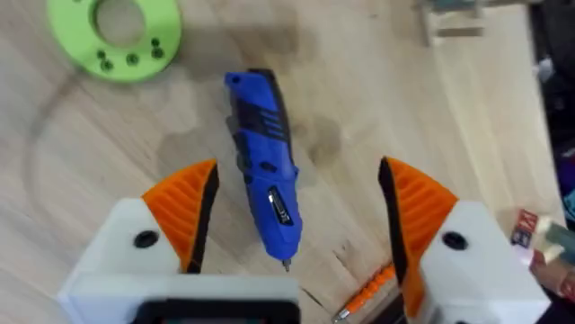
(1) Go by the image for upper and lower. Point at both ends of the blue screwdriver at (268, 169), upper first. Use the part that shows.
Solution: (251, 69) and (286, 271)
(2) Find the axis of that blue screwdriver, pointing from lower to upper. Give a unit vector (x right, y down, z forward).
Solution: x=-0.12, y=-0.85, z=-0.51
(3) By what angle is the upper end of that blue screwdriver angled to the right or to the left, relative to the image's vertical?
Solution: left by 10°
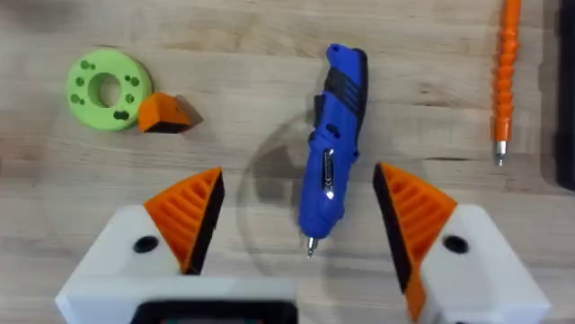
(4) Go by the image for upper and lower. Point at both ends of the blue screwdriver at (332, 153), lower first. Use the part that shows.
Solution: (311, 257) and (353, 46)
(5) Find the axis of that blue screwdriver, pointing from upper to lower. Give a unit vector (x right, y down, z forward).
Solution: x=-0.19, y=0.98, z=0.04
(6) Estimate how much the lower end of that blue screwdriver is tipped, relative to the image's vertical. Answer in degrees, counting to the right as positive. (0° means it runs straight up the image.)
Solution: -11
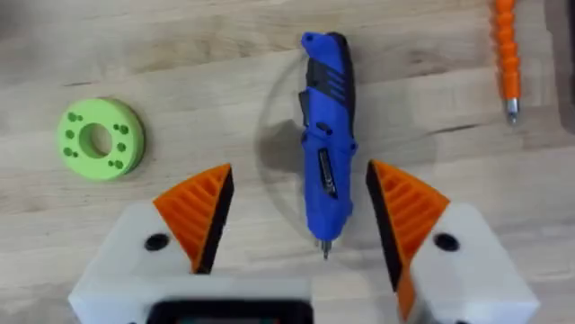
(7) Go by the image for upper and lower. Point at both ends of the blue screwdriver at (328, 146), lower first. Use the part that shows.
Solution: (326, 258) and (329, 31)
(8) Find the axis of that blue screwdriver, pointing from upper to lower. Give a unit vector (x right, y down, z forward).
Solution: x=0.00, y=0.99, z=0.13
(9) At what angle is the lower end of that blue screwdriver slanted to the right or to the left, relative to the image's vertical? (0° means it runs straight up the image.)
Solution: left by 1°
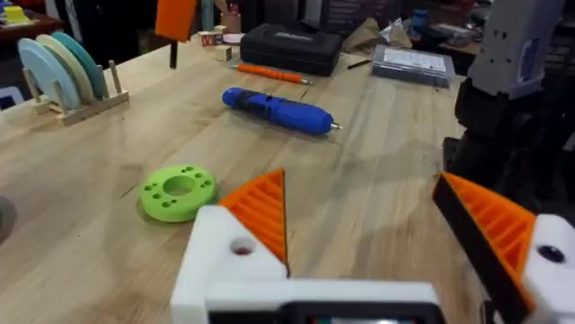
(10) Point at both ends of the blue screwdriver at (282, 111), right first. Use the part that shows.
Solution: (340, 129) and (223, 93)
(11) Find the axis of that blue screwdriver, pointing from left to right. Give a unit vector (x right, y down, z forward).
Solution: x=0.87, y=0.32, z=-0.36
